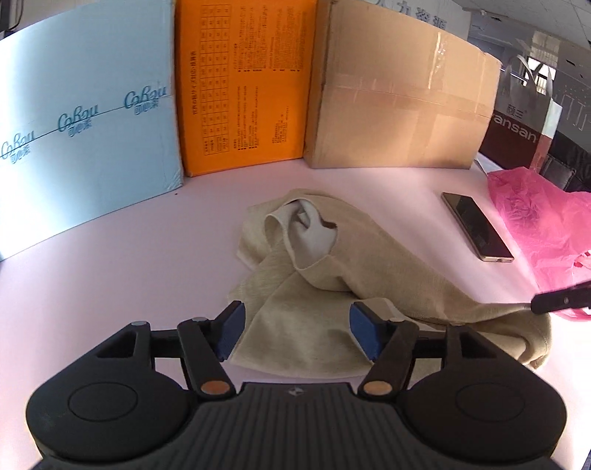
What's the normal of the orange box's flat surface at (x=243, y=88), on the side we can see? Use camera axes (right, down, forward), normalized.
[0.44, 0.59, -0.68]
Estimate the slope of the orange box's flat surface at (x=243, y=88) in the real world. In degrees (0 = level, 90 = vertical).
88°
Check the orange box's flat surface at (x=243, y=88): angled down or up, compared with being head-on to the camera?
down
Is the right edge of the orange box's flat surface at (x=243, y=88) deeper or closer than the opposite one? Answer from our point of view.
deeper
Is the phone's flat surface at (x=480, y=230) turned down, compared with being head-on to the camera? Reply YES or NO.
NO
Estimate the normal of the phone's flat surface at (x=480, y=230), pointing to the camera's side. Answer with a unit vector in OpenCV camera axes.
[0.06, -0.76, -0.65]
